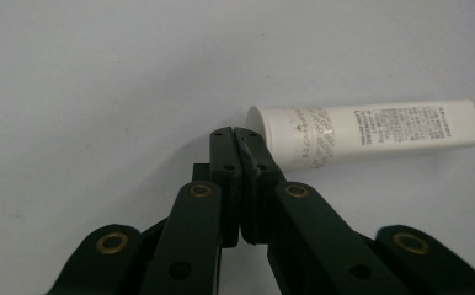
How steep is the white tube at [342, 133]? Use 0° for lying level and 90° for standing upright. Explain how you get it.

Ends: right [474, 124]; left [247, 140]
Axis, left to right (right, down, forward): [0.97, -0.07, 0.21]
Up: [0.16, -0.22, -0.96]
Result: 2°.

